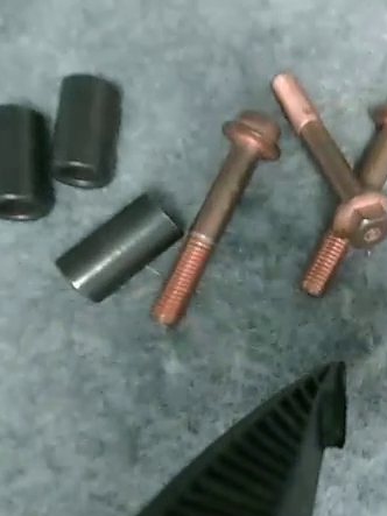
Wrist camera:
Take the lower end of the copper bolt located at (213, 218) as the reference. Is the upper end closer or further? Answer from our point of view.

further

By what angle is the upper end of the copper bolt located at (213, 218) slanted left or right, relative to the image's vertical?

26 degrees right

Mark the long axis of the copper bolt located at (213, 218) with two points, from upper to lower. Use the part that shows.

(263, 114) and (161, 323)

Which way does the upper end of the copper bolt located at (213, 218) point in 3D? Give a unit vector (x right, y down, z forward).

[0.42, -0.90, 0.13]

